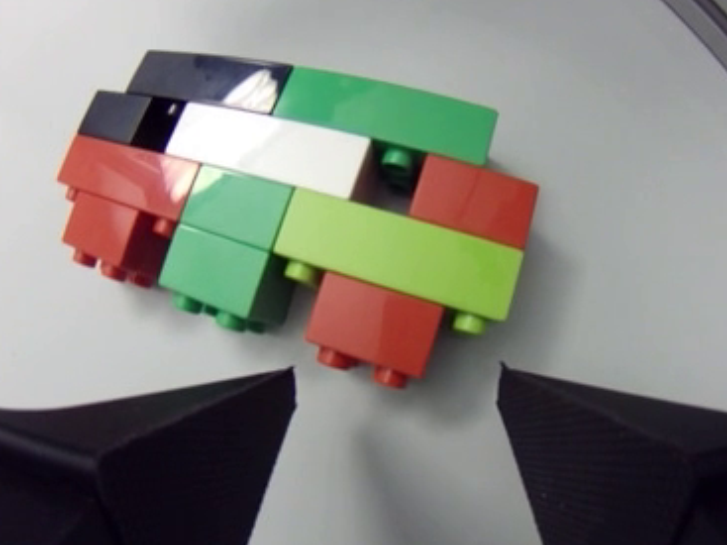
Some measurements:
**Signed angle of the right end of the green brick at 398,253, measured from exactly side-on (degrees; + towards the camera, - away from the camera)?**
7

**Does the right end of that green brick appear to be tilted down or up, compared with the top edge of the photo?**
down

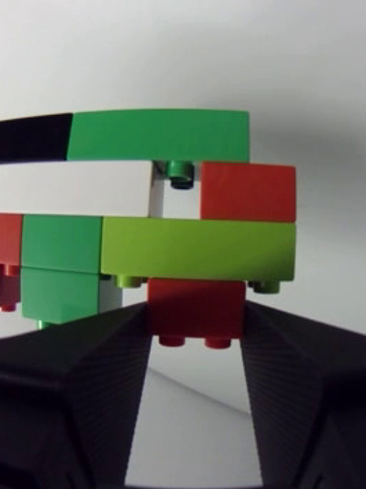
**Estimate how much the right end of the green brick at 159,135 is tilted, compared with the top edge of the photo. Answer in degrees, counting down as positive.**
1

